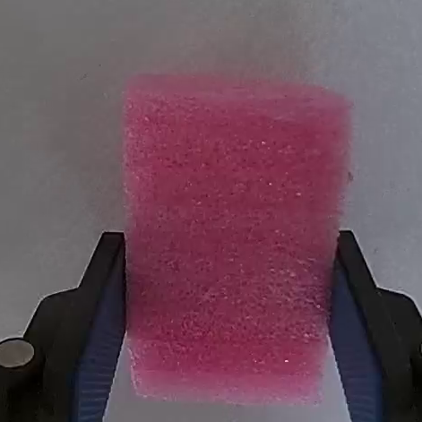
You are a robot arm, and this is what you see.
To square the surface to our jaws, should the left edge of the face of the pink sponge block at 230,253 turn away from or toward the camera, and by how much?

turn it toward the camera by 1°

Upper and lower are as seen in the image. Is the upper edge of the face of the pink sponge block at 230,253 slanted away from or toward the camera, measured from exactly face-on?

toward the camera

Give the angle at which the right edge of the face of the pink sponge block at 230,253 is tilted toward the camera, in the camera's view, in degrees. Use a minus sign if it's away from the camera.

1

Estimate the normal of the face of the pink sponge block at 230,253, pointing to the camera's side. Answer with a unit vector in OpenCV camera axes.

[-0.05, 0.29, -0.95]

